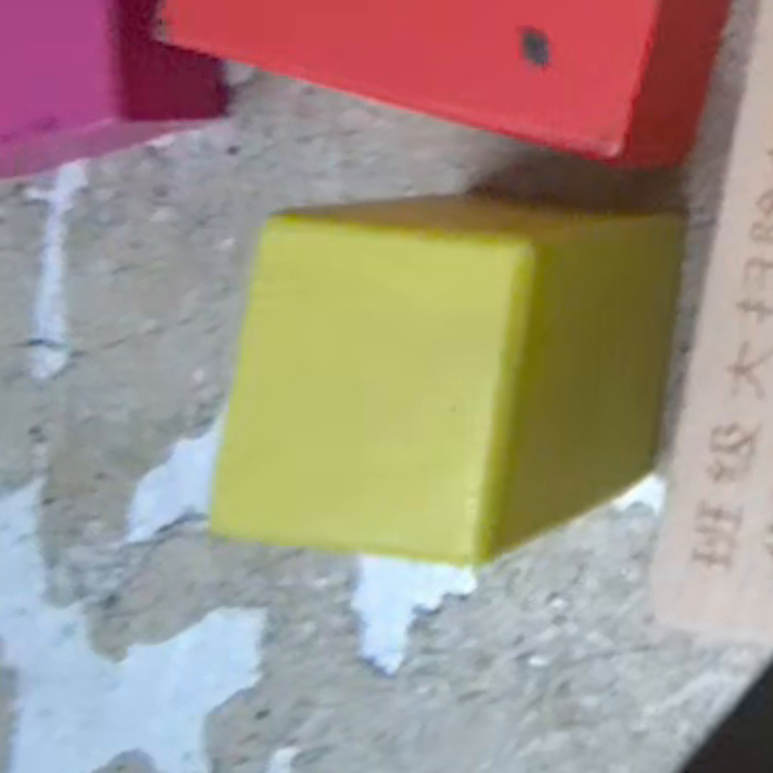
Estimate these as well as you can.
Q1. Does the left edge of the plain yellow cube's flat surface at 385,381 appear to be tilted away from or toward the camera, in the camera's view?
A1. Away

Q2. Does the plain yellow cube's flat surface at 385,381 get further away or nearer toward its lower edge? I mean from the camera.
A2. Further away

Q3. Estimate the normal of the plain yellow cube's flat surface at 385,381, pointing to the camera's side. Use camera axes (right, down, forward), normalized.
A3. (-0.59, 0.15, -0.79)

